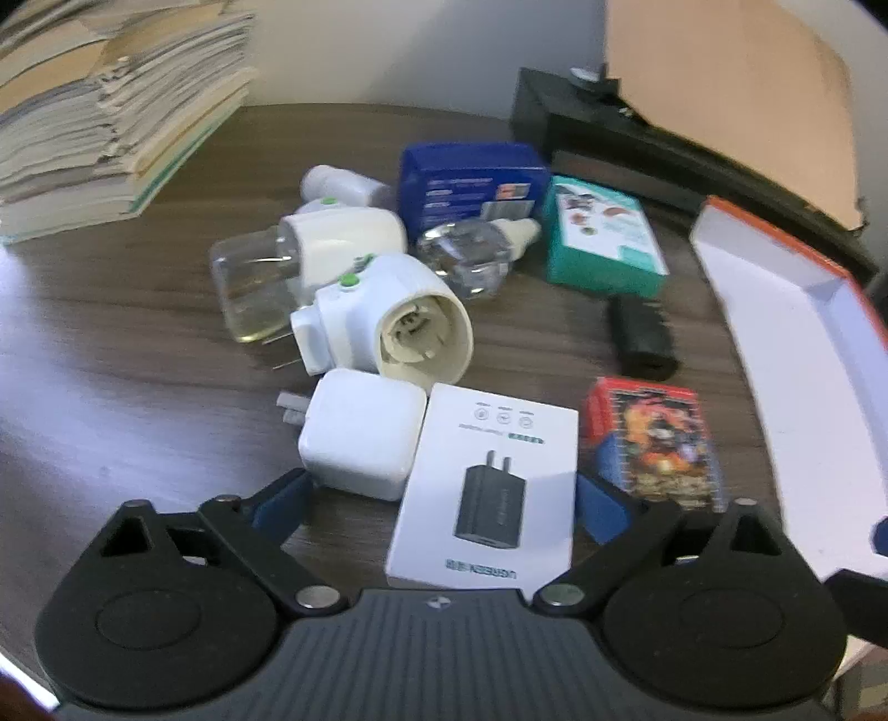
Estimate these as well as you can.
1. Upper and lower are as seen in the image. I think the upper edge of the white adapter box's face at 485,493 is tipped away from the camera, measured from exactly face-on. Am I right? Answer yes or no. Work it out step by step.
Normal (right, down, forward): x=0.05, y=-0.65, z=-0.76
Result: yes
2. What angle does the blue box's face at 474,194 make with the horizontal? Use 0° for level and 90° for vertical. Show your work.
Normal (right, down, forward): x=0.34, y=0.77, z=-0.54
Up: x=0.12, y=-0.61, z=-0.78
Result: 90°
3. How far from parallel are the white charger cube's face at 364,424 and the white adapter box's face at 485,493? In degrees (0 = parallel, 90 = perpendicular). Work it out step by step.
Normal (right, down, forward): x=0.06, y=-0.55, z=-0.84
Other normal: x=0.05, y=-0.65, z=-0.76
Result: 7°
